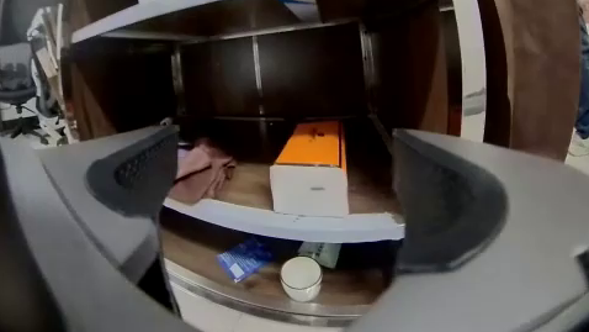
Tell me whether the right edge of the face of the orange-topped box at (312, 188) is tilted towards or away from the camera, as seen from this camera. Towards the camera.
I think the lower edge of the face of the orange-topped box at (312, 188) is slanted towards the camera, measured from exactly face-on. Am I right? Nope.
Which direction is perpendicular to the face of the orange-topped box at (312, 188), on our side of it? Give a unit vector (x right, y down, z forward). (-0.19, 0.65, -0.74)
